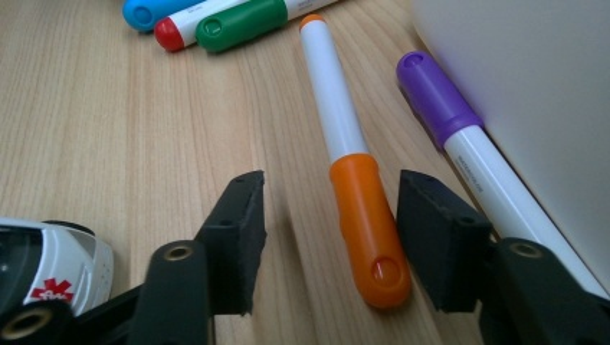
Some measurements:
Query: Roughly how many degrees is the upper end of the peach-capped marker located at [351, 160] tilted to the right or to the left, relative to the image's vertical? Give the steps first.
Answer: Ends: upper [309, 15]; lower [392, 306]
Result: 16 degrees left.
